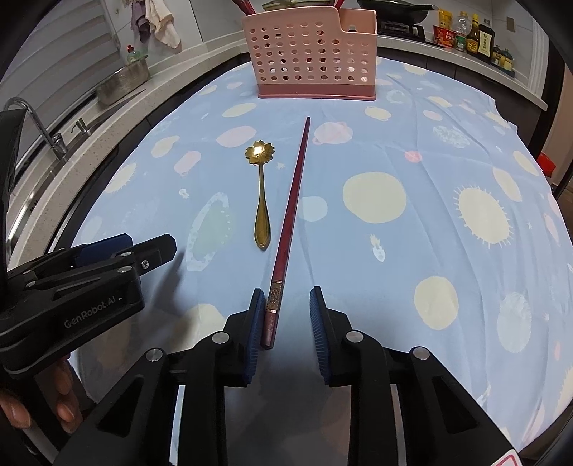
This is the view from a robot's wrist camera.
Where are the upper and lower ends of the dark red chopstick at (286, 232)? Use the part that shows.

(309, 116) and (265, 349)

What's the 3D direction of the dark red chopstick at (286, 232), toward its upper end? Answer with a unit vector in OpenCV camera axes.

(0.16, -0.82, 0.54)

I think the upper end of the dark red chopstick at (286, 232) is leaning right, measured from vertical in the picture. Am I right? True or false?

True.

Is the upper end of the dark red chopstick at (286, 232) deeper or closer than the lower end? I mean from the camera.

Deeper.

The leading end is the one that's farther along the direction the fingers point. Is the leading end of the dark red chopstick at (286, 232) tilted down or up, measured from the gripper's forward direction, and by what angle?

44 deg up.

